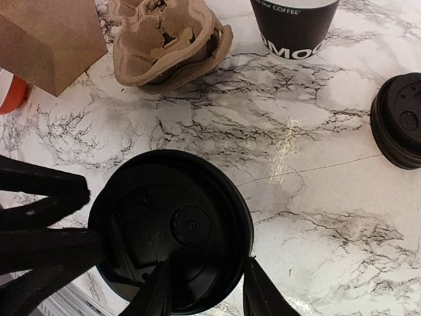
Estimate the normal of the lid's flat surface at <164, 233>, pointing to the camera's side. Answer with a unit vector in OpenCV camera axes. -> x=-0.27, y=-0.12, z=-0.95
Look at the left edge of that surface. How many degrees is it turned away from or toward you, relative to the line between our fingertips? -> Away from me by 17°
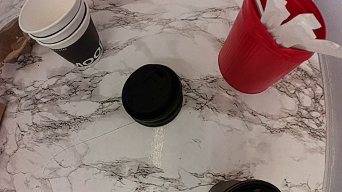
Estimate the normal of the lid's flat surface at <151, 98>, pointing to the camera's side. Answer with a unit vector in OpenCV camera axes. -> x=-0.25, y=-0.32, z=-0.92
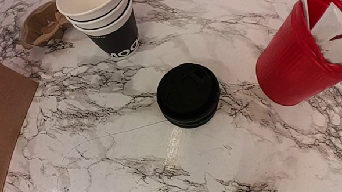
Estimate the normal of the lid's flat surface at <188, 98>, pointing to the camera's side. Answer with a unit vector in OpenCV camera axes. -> x=-0.30, y=-0.35, z=-0.89
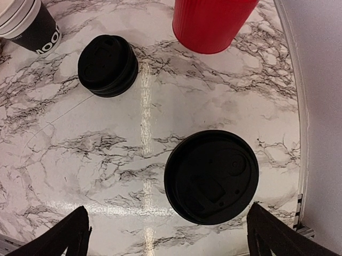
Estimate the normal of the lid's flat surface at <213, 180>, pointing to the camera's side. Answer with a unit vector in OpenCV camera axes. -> x=0.08, y=-0.05, z=-1.00
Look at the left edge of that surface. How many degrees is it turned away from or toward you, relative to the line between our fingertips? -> Toward me by 3°
